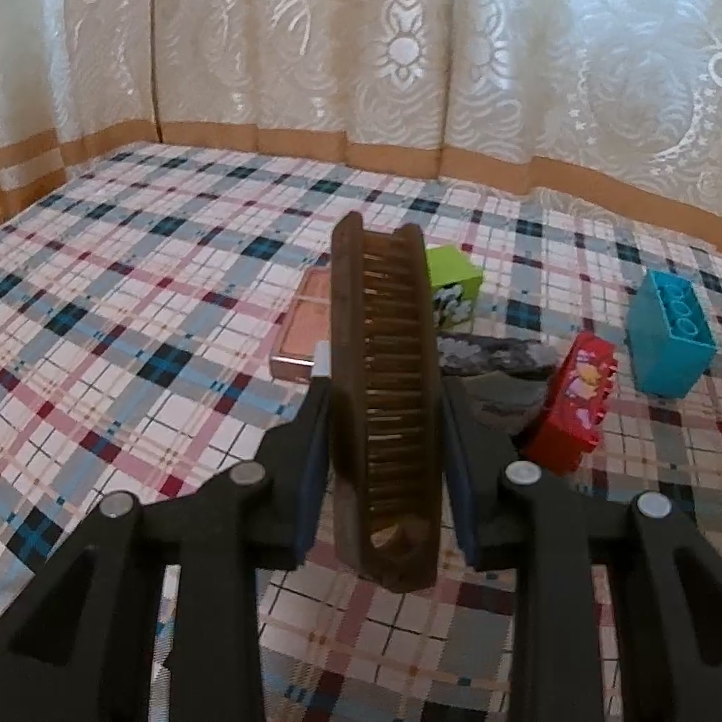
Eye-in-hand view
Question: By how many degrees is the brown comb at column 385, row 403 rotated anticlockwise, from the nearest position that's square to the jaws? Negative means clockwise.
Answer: 4

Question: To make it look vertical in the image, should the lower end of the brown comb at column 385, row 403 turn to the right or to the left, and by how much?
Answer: turn it to the left by 3°

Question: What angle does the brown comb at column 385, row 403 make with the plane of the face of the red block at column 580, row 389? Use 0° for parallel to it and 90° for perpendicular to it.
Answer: 36°

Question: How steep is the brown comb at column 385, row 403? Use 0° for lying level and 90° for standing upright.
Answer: 37°

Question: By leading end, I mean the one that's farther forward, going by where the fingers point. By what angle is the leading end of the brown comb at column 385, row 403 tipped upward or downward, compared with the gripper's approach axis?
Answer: upward by 58°

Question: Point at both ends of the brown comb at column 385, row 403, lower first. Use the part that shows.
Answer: column 395, row 592 and column 376, row 211

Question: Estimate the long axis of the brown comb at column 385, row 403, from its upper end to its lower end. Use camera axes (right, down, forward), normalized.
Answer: (0.04, 0.99, -0.10)

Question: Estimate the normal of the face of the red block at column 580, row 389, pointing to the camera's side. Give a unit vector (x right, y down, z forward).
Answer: (0.08, -0.67, -0.74)

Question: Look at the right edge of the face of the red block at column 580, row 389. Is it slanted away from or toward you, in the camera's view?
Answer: away from me

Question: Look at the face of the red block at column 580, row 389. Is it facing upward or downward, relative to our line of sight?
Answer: upward

